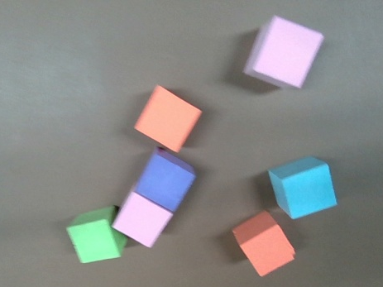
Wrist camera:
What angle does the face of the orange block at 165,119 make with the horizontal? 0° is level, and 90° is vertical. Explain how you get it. Normal (right, down, forward): (0.04, 0.12, -0.99)
Up: (0.05, 0.14, -0.99)
Result: 1°
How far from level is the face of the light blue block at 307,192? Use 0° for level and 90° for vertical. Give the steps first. Normal (right, down, forward): (0.03, 0.14, -0.99)
Up: (0.05, 0.14, -0.99)
Result: 1°
